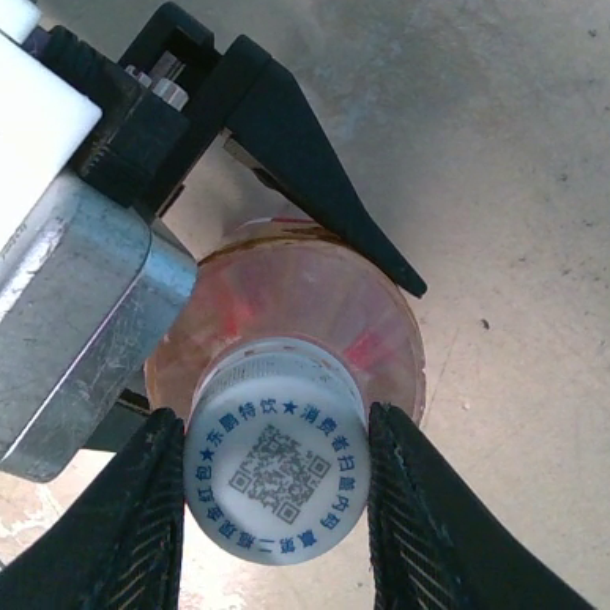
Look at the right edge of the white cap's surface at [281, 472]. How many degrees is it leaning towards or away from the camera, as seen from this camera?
away by 2 degrees
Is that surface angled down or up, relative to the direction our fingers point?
up
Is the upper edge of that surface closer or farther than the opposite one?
closer
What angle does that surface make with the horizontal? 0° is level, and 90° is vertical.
2 degrees
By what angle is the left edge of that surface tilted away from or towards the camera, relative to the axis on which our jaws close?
towards by 2 degrees
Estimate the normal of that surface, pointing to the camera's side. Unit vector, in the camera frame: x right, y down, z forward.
x=0.07, y=0.15, z=-0.99
